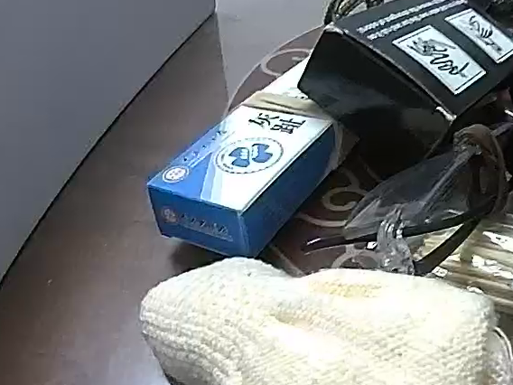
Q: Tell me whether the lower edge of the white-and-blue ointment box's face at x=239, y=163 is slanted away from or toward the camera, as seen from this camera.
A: Toward
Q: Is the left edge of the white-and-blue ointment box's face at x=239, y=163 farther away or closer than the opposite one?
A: Farther away
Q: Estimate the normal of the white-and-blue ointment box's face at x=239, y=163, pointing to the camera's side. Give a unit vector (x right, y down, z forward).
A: [-0.14, -0.80, -0.59]
